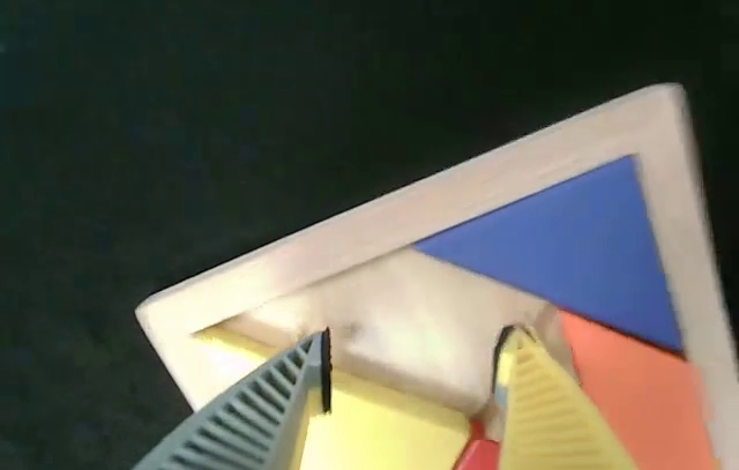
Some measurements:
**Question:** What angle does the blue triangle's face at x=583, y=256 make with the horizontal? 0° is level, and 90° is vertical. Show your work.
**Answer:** Normal (right, down, forward): [0.01, 0.27, -0.96]
Up: [0.03, 0.29, -0.96]
Result: 2 deg

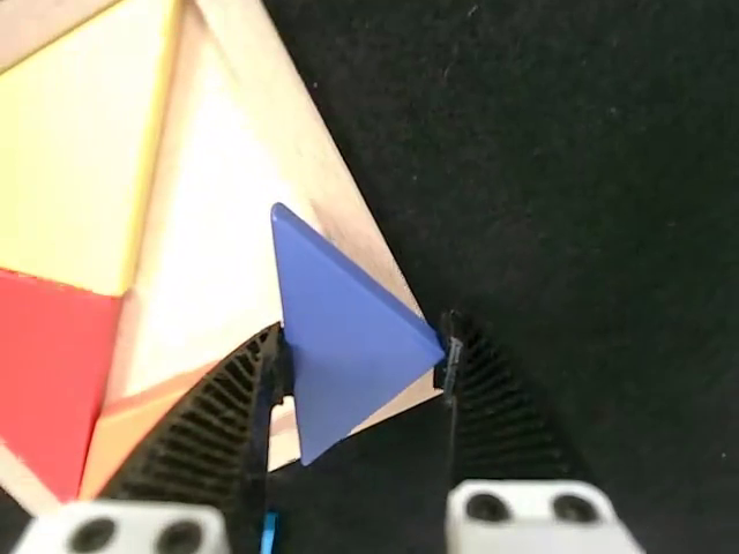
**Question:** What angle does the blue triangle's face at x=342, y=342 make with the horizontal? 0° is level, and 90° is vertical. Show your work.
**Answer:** Normal (right, down, forward): [-0.16, 0.44, -0.88]
Up: [0.09, 0.40, -0.91]
Result: 15 deg

